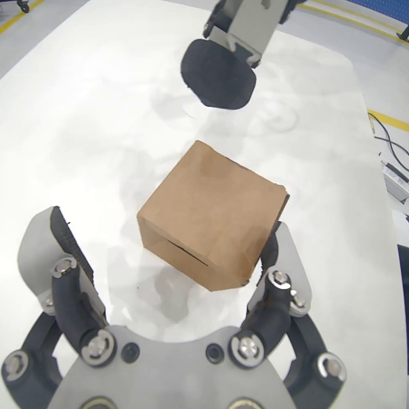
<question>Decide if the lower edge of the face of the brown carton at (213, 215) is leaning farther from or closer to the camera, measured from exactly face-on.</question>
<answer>Closer to the camera.</answer>
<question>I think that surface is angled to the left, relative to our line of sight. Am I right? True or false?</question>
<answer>False.</answer>
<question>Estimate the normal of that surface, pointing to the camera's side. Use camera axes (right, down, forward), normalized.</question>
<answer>[0.21, -0.46, -0.86]</answer>
